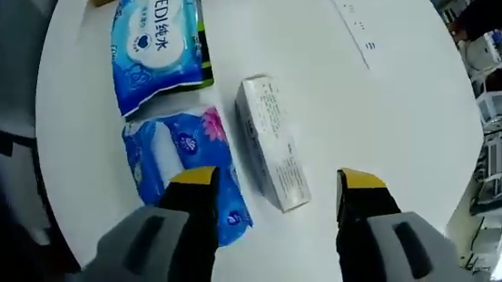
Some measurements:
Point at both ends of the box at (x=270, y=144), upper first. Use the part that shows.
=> (x=248, y=78) and (x=295, y=208)
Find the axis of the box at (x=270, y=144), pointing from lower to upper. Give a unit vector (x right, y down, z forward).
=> x=-0.31, y=-0.95, z=0.03
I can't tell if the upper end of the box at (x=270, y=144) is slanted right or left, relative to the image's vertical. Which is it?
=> Left.
